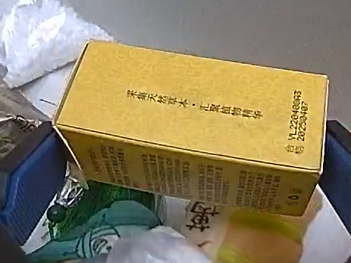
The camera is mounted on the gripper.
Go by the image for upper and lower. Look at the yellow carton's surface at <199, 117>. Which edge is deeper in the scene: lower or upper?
upper
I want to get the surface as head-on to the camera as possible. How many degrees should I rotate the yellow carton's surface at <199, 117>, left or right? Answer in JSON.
{"turn": "right", "degrees": 2}
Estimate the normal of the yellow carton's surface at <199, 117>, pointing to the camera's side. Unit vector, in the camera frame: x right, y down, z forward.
x=-0.06, y=-0.47, z=-0.88
